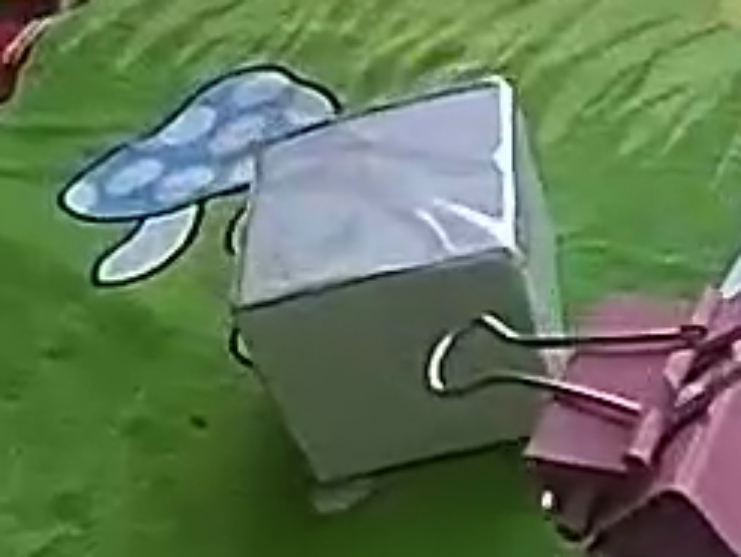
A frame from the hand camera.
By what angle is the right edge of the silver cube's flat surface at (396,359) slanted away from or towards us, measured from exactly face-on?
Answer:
3° towards
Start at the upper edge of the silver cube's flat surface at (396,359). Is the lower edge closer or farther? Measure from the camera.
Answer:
farther
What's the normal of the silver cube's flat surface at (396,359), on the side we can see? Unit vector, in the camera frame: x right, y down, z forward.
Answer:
(-0.06, 0.59, -0.80)
